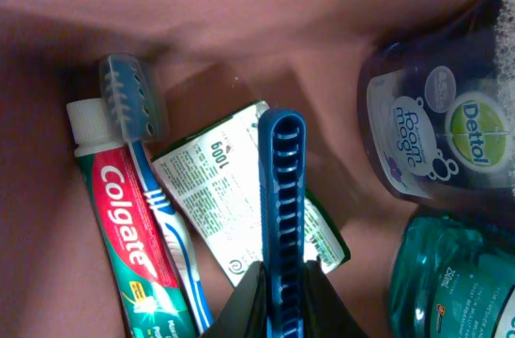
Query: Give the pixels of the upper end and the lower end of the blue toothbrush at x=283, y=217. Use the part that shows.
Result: x=284, y=109 and x=283, y=337
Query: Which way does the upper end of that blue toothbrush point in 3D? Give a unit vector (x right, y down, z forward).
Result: x=-0.01, y=-0.98, z=-0.21
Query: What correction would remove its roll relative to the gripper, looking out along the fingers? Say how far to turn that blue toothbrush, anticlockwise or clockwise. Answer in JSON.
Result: {"turn": "none", "degrees": 0}
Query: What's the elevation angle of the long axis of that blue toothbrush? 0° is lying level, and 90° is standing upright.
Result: 7°
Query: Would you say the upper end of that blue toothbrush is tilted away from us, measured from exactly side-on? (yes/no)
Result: no
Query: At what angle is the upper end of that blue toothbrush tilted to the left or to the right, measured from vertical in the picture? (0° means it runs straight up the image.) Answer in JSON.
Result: {"direction": "none", "degrees": 0}
